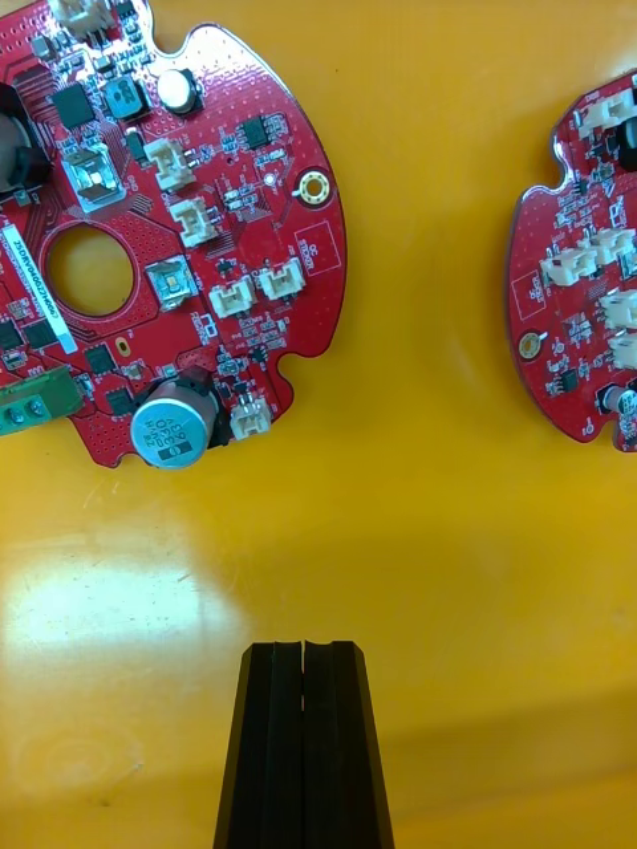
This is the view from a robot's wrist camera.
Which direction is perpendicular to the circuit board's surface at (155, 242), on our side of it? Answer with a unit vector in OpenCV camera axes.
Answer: [0.03, 0.40, -0.92]
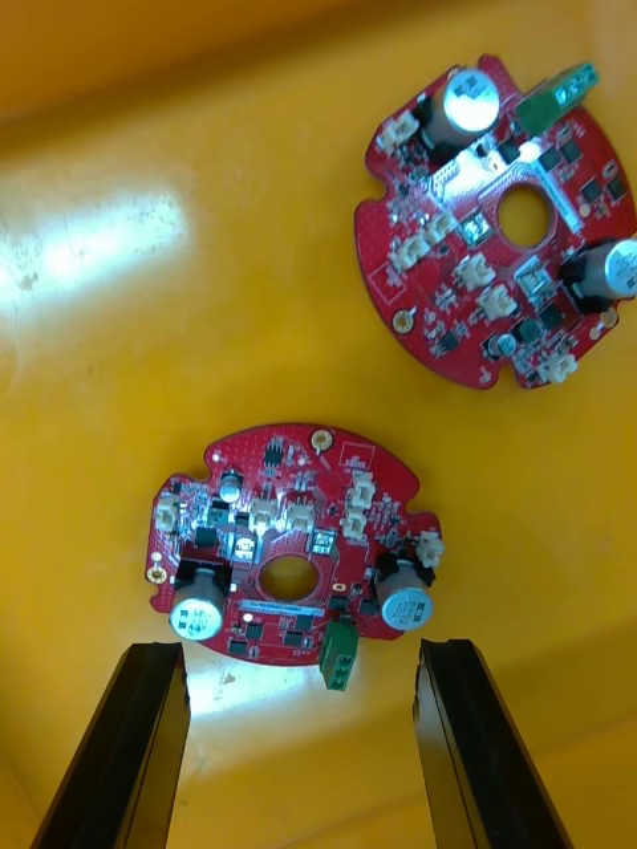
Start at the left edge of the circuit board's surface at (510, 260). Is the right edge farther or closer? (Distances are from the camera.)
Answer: Farther.
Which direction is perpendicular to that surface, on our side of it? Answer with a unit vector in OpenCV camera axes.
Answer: [0.24, 0.11, -0.97]
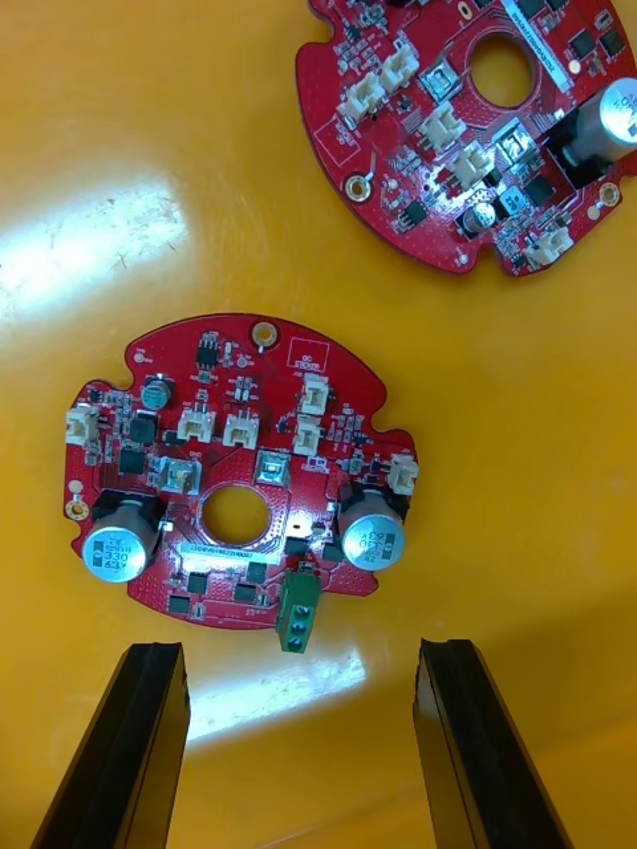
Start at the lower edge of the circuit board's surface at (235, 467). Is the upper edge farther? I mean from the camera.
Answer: No.
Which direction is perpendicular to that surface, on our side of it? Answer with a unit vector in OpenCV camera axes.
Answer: [0.08, 0.31, -0.95]
